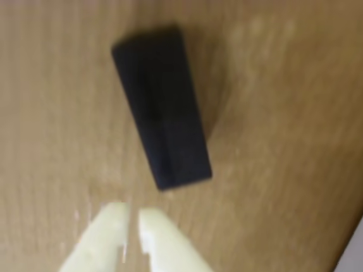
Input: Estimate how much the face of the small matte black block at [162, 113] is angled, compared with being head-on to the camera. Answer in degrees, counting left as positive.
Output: 2
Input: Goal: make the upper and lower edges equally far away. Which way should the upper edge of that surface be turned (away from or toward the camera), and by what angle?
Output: Turn it away from the camera by 21 degrees.
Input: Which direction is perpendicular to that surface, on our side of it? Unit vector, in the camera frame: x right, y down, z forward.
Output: (0.01, 0.40, -0.92)
